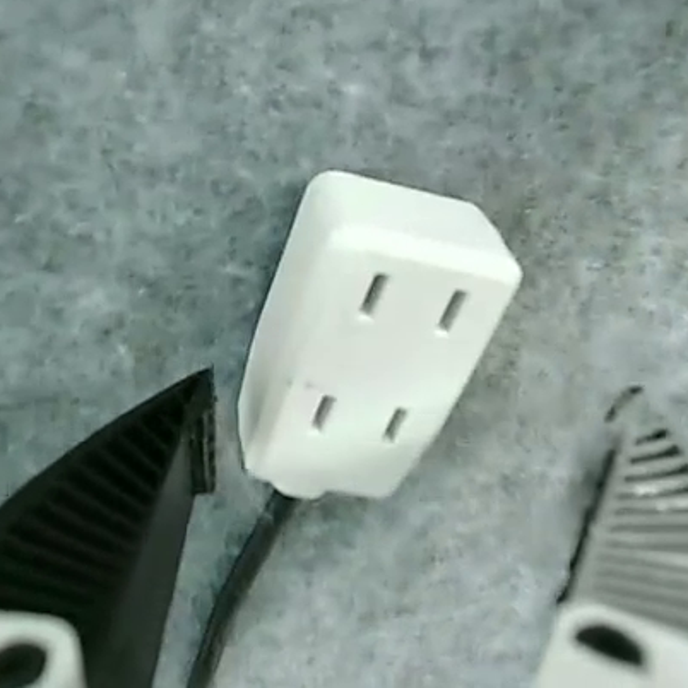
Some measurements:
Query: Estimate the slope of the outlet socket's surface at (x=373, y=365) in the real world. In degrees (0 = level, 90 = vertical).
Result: 4 deg
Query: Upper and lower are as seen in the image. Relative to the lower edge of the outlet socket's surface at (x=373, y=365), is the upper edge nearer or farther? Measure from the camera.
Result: nearer
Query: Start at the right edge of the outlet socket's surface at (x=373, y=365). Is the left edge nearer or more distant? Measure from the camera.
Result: nearer
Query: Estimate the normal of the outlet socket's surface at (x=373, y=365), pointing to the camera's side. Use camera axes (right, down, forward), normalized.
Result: (0.15, 0.58, -0.80)
